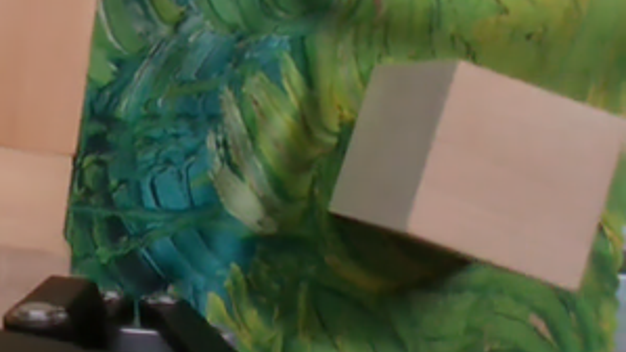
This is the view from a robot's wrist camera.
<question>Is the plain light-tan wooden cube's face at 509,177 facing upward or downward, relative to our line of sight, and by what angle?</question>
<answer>5° down</answer>
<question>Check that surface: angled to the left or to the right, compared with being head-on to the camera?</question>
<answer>right</answer>
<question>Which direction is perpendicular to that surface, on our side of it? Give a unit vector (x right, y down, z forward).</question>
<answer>[0.37, 0.08, -0.92]</answer>
